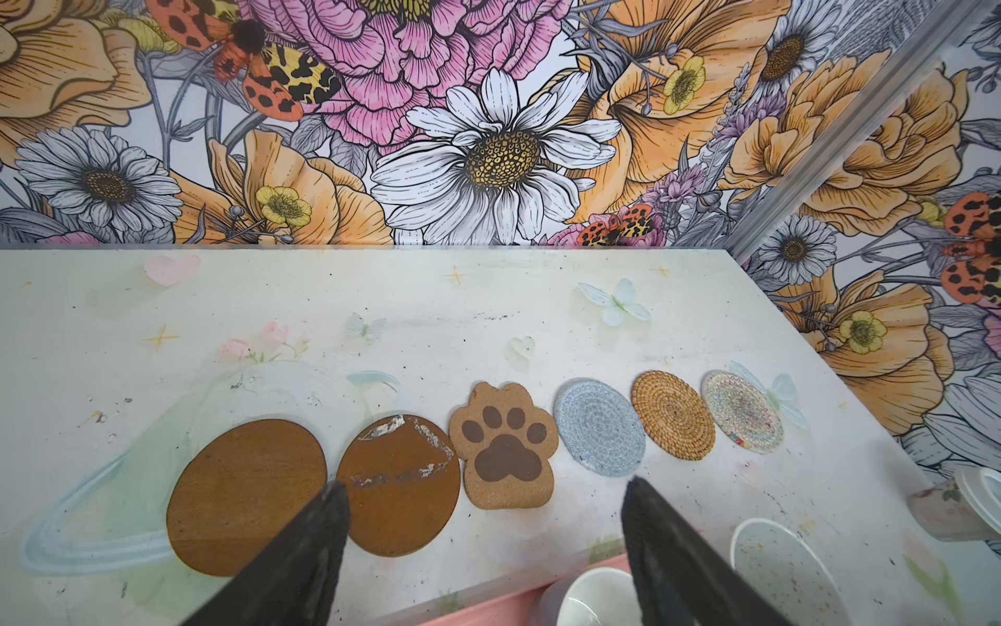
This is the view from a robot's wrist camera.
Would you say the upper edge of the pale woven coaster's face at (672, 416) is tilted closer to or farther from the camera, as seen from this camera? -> Farther from the camera.
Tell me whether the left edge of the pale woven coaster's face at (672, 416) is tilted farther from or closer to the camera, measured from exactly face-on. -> Closer to the camera.
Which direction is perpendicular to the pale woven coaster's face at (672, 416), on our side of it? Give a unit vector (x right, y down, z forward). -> (0.25, -0.64, -0.73)
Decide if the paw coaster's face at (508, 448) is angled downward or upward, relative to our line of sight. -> Upward.
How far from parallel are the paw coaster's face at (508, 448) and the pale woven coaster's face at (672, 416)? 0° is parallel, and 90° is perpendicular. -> 1 degree.
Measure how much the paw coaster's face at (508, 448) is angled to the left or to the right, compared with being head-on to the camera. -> 16 degrees to the right.
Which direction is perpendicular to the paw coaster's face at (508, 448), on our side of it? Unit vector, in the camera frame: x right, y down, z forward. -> (0.24, -0.63, -0.74)
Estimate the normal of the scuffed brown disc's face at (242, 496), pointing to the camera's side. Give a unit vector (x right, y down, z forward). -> (0.19, -0.61, -0.77)
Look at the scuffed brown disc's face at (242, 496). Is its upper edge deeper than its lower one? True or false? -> True.
